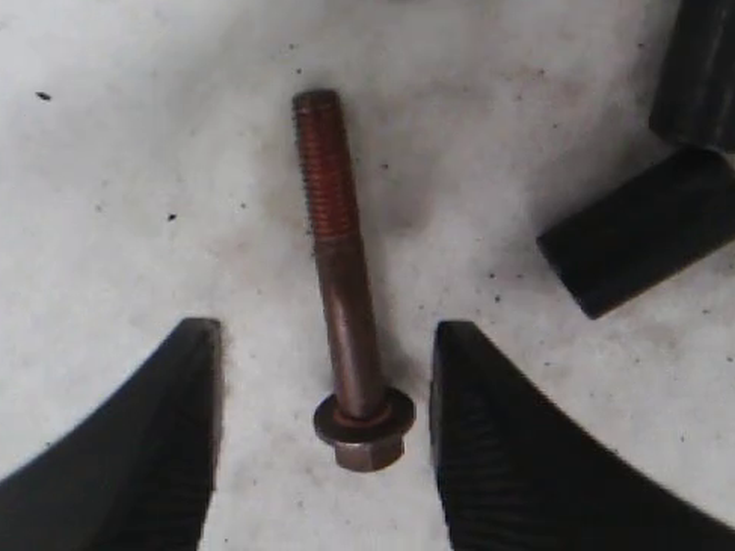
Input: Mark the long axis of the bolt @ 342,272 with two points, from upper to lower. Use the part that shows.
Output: 314,90 and 372,471
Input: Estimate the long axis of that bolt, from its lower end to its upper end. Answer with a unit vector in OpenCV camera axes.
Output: [-0.13, -0.91, -0.39]
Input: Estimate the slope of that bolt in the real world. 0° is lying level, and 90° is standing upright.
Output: 3 degrees
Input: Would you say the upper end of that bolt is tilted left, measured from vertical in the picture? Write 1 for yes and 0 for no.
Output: 1
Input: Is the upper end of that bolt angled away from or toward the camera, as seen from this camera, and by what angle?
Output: 24 degrees toward
